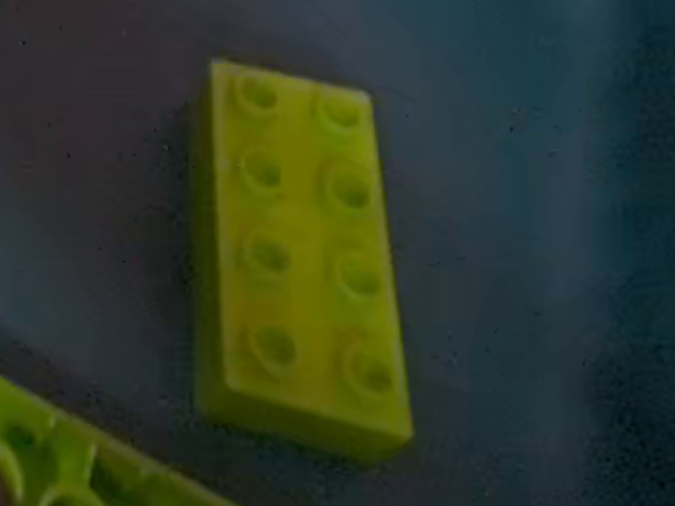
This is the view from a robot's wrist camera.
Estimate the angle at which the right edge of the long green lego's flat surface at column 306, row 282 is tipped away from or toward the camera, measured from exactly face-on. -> 21° away from the camera
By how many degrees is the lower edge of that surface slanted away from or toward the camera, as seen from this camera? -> 21° toward the camera
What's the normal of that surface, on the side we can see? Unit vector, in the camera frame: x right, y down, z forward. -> [0.36, -0.35, -0.87]
